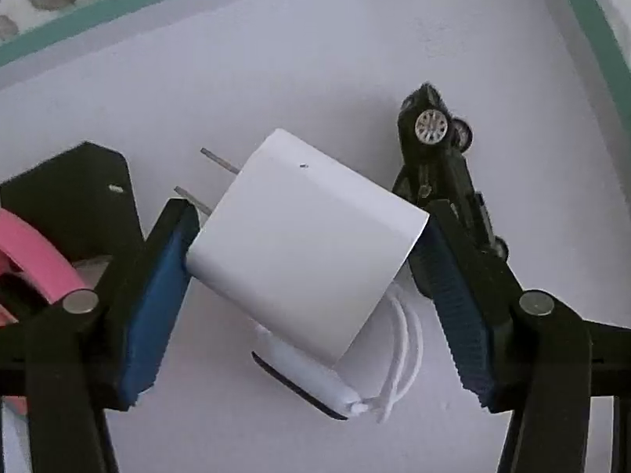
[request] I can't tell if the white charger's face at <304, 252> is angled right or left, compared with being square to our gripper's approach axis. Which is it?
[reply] Left.
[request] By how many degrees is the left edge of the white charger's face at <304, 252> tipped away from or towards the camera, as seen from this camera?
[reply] Away by 6°.
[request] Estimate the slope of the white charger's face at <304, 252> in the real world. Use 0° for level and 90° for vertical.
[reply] 4°.
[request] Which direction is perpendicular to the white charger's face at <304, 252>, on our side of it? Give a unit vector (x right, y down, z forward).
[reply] [-0.08, -0.05, -0.99]
